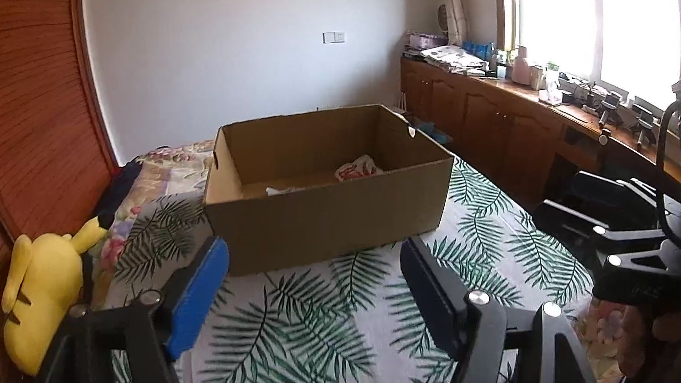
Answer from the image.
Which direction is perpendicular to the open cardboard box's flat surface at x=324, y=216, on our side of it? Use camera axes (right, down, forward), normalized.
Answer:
(0.31, 0.57, -0.76)
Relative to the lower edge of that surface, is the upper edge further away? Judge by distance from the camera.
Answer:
no
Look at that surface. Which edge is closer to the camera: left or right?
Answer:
left
